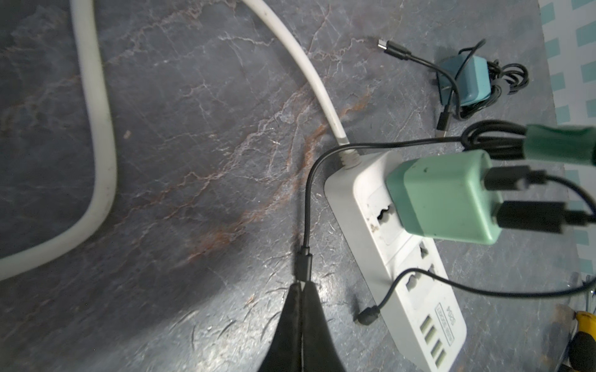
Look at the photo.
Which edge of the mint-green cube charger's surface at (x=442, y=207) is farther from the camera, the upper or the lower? Lower
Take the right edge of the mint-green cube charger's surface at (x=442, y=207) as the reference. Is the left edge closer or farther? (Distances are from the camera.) Farther
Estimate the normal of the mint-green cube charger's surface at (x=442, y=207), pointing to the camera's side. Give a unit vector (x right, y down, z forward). [-0.74, 0.49, -0.46]
